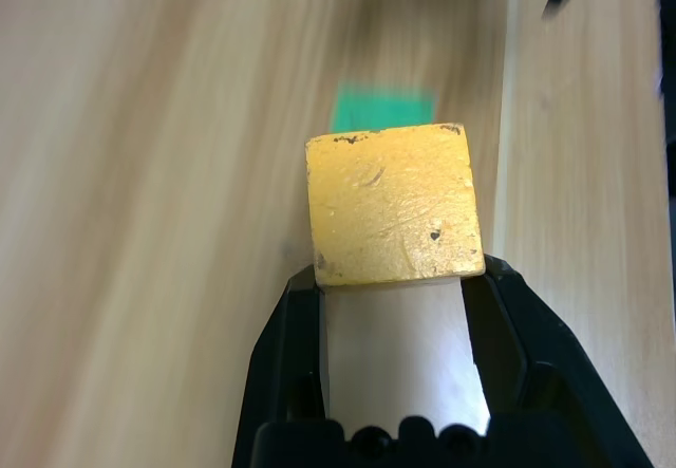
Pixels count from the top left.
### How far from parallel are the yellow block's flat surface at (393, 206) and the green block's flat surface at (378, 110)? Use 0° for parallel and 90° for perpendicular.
7°

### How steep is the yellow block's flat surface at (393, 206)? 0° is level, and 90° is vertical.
7°

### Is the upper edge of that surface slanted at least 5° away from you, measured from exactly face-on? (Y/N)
Y

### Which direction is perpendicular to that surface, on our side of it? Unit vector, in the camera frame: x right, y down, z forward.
(-0.09, -0.22, -0.97)

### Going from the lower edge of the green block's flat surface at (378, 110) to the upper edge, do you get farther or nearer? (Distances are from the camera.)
farther

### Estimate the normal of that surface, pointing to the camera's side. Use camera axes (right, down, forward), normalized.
(-0.09, -0.33, -0.94)

